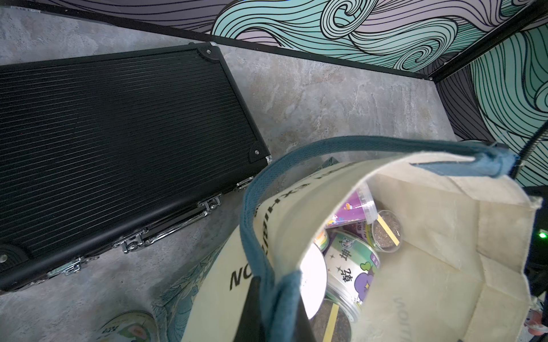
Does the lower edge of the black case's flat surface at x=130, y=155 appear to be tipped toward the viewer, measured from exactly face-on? Yes
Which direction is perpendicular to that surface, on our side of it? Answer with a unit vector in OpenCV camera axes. [0.37, -0.29, -0.88]
